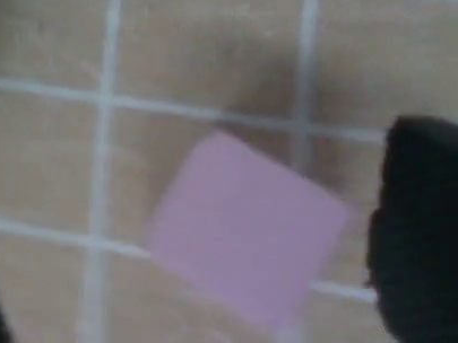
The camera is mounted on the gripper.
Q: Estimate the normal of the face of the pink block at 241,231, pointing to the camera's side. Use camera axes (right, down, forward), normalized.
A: [-0.03, 0.00, -1.00]
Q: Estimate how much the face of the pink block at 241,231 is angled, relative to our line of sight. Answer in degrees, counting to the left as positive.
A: 1
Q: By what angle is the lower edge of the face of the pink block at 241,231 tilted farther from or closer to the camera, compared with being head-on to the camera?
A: 3 degrees farther from the camera
